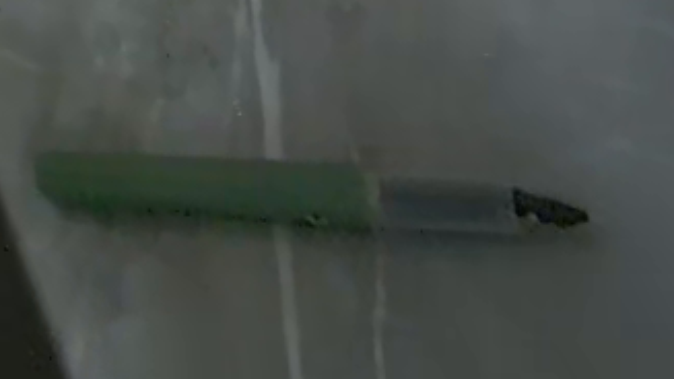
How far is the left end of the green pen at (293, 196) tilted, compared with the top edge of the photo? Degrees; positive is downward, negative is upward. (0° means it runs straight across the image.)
-4

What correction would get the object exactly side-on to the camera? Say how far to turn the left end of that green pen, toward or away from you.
Turn it 13° toward me.

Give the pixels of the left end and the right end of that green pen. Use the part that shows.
(33, 176) and (586, 217)

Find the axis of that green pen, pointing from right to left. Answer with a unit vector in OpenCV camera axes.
x=-0.98, y=0.04, z=0.19

